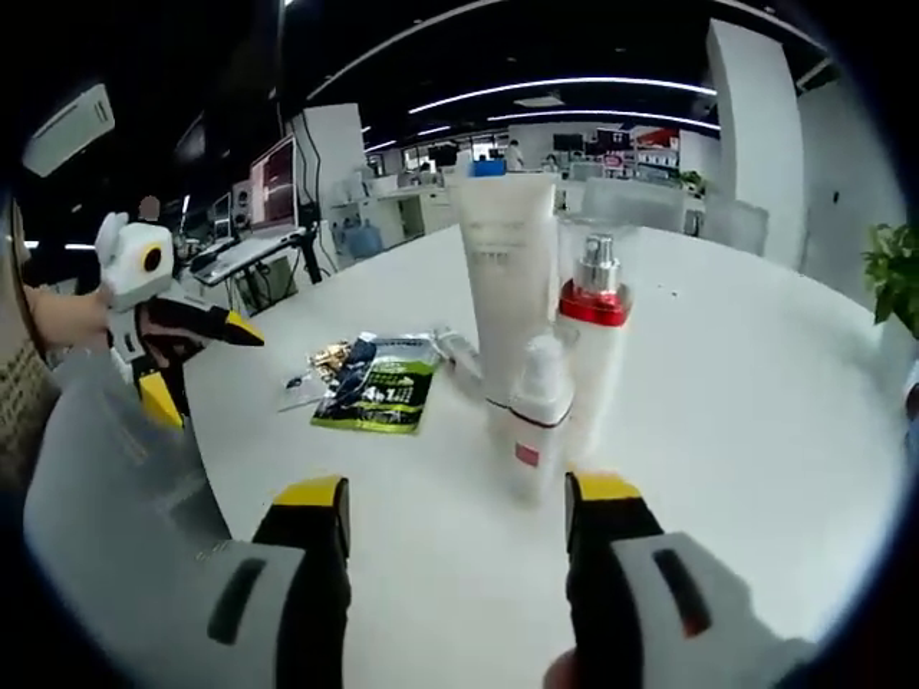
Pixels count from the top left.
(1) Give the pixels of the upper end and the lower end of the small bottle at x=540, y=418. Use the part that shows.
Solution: x=544, y=334 and x=532, y=502
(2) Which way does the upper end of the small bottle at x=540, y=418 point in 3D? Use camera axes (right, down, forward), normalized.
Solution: (-0.10, -0.89, -0.44)
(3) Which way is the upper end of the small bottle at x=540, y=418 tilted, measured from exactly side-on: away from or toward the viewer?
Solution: toward
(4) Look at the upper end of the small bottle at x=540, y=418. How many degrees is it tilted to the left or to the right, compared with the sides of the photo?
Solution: 4° right
